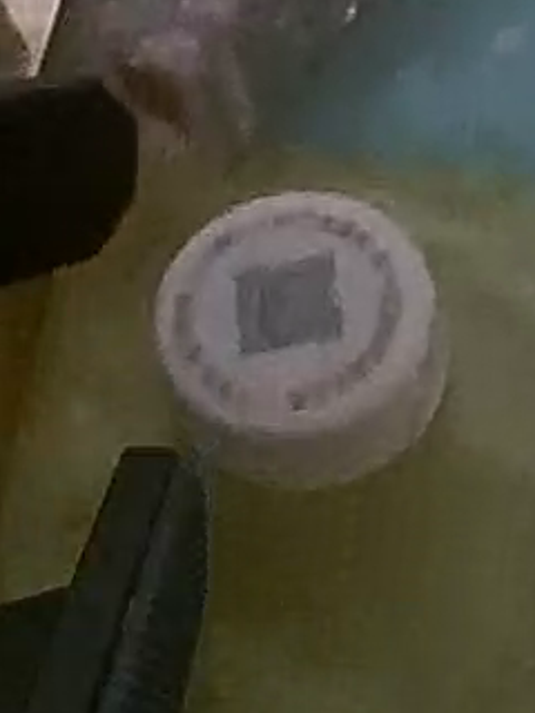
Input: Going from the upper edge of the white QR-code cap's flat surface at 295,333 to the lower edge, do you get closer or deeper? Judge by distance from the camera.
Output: Closer
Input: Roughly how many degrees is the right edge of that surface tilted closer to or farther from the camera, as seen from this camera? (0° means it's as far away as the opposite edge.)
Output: 10 degrees closer to the camera
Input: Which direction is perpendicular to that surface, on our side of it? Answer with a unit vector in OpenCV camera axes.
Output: (-0.17, -0.47, -0.87)
